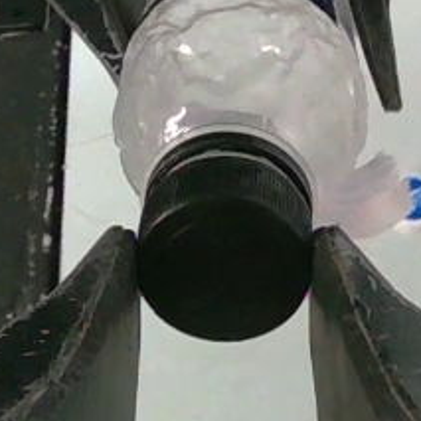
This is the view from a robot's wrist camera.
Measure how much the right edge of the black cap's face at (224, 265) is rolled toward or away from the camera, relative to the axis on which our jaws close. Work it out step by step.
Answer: Normal (right, down, forward): [0.04, 0.45, -0.89]
Line between the fingertips: [1.00, -0.01, -0.04]
Result: Away from the camera by 4°
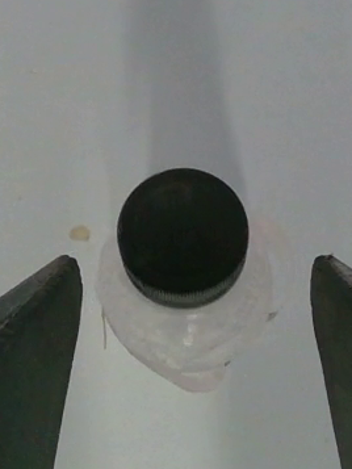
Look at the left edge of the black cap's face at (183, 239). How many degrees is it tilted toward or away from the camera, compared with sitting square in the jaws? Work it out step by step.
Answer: Normal (right, down, forward): [0.06, 0.00, -1.00]
Line between the fingertips: [1.00, -0.01, -0.05]
Result: Toward the camera by 6°
